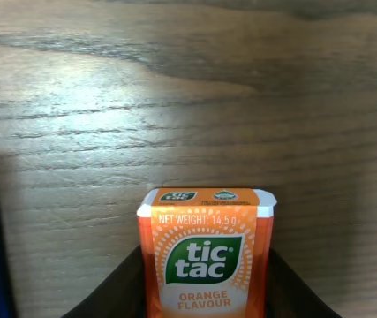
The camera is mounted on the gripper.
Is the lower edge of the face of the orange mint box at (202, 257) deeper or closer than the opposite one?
deeper

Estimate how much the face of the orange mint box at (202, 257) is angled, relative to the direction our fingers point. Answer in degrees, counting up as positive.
18

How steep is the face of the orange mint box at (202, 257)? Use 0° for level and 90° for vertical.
4°

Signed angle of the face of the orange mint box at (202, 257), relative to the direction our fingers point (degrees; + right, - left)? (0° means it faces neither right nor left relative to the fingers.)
5

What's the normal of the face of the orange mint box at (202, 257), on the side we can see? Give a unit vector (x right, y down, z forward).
(-0.03, 0.15, -0.99)

